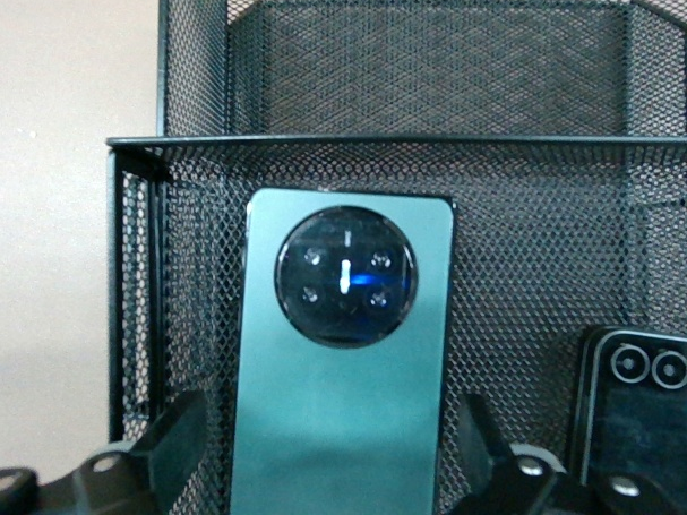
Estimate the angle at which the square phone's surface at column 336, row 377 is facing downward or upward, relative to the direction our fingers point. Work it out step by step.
Normal (right, down, forward): (-0.03, 0.03, -1.00)
Fingers: (0.04, -0.14, 0.99)
Result: 7° up
